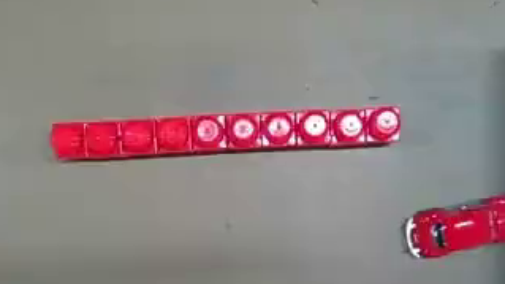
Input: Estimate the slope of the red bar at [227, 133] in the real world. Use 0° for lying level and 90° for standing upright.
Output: 1°
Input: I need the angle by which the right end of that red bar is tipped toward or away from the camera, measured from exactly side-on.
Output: Toward by 3°
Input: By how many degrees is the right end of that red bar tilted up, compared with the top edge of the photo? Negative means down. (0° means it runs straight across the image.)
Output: 2
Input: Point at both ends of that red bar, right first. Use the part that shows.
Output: [399, 126] and [51, 141]
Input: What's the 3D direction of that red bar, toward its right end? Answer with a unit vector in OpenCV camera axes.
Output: [1.00, -0.04, 0.00]
